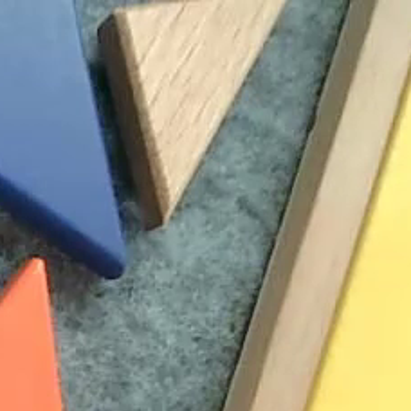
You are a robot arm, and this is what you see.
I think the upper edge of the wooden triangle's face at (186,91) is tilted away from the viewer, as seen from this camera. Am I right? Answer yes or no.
yes

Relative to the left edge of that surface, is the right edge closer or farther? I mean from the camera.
farther

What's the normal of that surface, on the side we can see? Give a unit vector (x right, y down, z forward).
[0.53, -0.21, -0.82]

